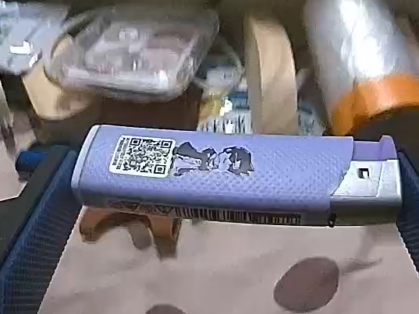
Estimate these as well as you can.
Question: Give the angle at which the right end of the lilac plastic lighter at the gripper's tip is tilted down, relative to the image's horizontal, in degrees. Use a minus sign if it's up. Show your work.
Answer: Ends: right (401,184); left (74,161)
Result: 4

